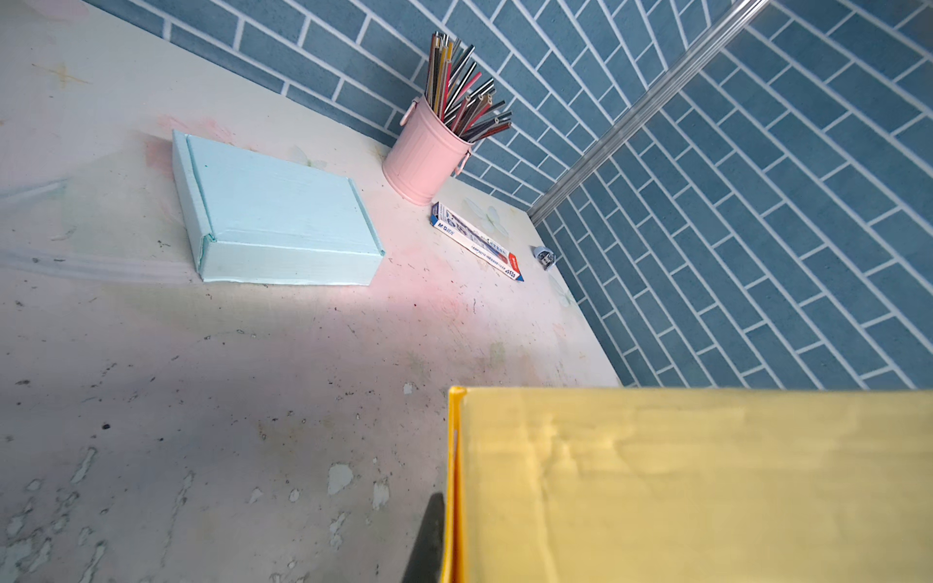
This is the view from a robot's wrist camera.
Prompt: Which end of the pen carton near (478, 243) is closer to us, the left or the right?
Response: Left

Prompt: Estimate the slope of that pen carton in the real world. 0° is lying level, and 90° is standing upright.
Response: 0 deg

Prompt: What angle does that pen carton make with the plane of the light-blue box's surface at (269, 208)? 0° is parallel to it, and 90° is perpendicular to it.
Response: 0 deg

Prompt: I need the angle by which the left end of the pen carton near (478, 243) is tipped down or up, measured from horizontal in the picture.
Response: 36 deg up

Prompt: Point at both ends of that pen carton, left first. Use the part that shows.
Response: (430, 209) and (525, 277)

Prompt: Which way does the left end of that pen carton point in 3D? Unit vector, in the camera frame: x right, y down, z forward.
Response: [-0.77, -0.44, -0.47]

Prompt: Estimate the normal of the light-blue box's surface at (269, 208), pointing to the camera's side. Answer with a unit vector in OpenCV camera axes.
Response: [0.64, -0.55, -0.53]

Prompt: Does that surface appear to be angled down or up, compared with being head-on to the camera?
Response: Up

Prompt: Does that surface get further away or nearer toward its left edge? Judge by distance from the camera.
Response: Nearer

